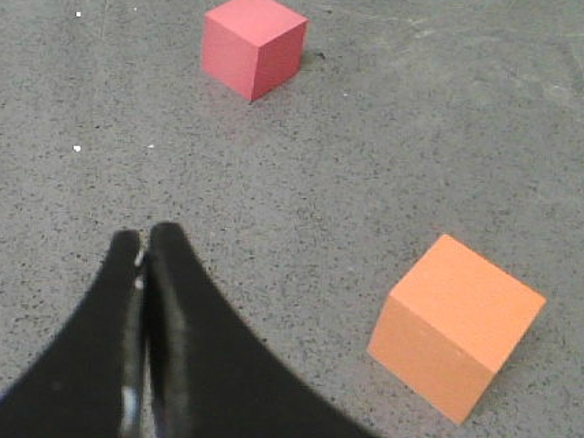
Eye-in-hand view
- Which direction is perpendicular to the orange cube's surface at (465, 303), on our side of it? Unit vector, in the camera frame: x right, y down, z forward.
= (0.17, -0.62, -0.76)
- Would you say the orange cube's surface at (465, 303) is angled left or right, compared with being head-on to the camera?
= right
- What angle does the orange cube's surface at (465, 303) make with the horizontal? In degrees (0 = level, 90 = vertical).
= 0 deg
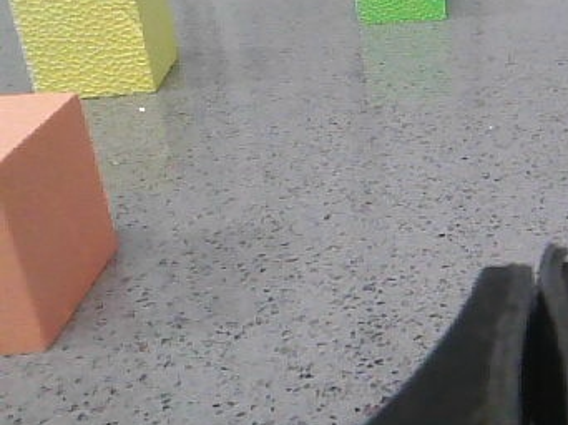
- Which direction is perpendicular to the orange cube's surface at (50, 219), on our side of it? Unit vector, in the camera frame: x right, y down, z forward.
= (0.97, -0.05, -0.22)
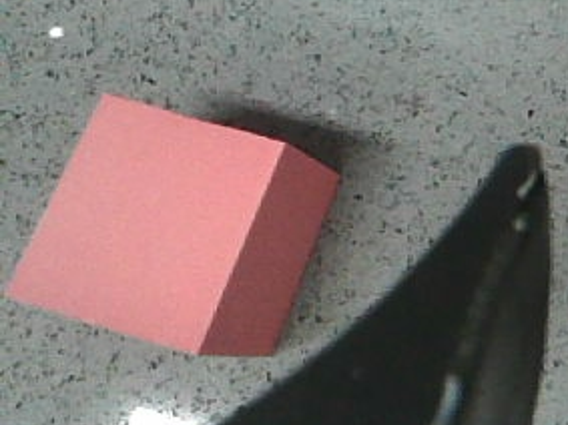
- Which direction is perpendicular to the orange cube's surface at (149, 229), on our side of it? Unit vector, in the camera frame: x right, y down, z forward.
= (-0.33, -0.14, -0.93)
